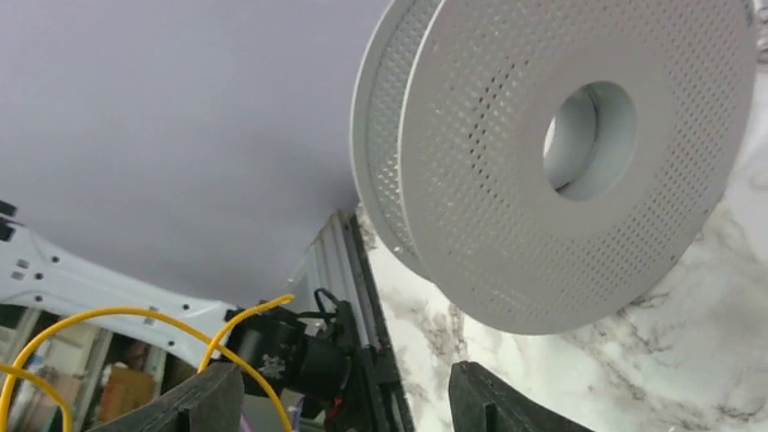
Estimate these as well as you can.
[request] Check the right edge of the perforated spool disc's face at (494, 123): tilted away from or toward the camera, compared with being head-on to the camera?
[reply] Away
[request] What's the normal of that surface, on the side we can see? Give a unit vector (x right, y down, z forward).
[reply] (0.36, 0.24, -0.90)
